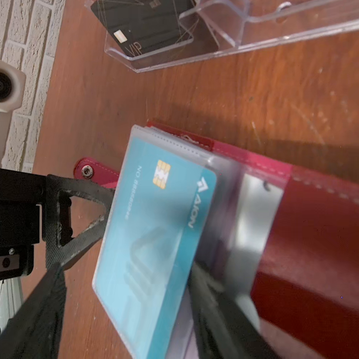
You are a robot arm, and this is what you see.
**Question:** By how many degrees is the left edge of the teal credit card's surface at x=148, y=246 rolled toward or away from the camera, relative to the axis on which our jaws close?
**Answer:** away by 51°

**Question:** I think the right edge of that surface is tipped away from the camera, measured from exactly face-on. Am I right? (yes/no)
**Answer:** no

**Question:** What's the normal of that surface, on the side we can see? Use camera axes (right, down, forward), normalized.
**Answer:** x=-0.63, y=-0.07, z=-0.78

